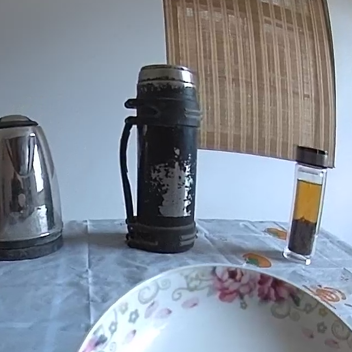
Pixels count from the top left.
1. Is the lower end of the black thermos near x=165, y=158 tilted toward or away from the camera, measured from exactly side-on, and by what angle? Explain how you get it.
Ends: lower x=159, y=253; upper x=165, y=63
Axis, upper to lower (right, down, forward): [-0.07, 0.99, 0.12]
Result: Away by 5°
